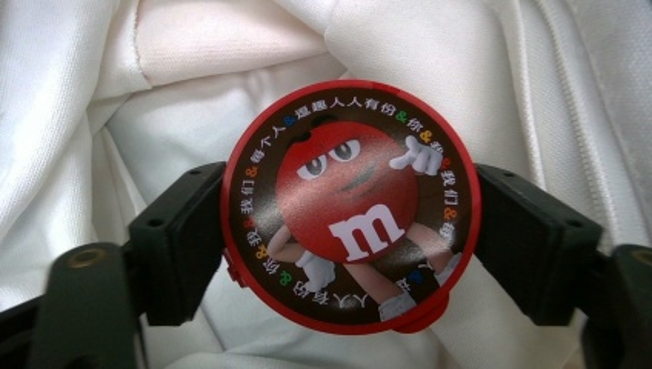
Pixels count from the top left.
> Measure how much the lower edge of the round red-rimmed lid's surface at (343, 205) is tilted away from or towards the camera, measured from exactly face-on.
5° towards.
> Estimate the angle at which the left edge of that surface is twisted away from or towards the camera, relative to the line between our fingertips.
3° away.
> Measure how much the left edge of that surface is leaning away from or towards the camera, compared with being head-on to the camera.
0°.
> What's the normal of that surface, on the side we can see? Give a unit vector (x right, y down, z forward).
x=-0.05, y=-0.15, z=-0.99
